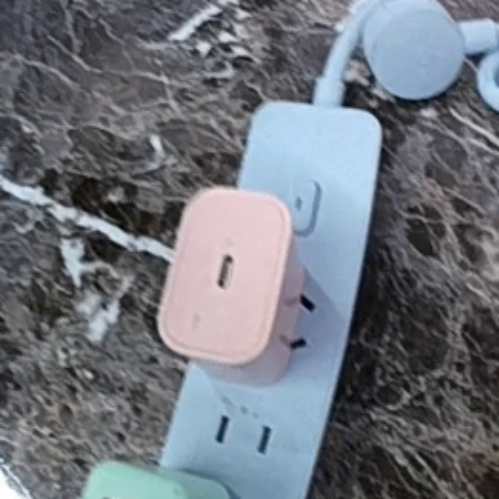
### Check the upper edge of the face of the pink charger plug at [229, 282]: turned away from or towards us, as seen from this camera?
Away from us

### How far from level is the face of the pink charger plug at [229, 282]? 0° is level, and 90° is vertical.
0°

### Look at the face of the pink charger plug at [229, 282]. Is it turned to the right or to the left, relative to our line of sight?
To the left

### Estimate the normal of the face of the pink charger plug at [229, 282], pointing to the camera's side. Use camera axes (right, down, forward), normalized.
(-0.16, -0.36, -0.92)

